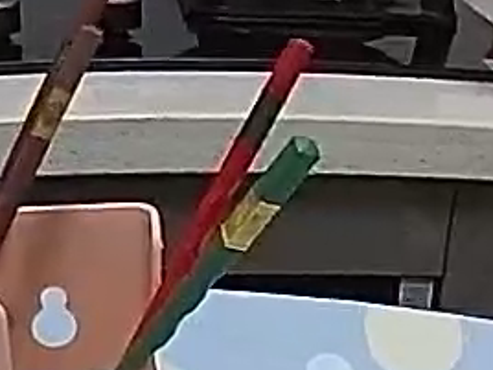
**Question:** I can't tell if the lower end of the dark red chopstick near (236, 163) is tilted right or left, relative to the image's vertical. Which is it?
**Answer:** left

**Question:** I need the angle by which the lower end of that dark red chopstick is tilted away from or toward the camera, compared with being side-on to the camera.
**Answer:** 2° toward

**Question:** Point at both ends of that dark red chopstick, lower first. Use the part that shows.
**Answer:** (168, 288) and (305, 39)

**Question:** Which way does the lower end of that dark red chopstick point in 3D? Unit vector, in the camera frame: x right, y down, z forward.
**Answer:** (-0.48, 0.88, -0.02)

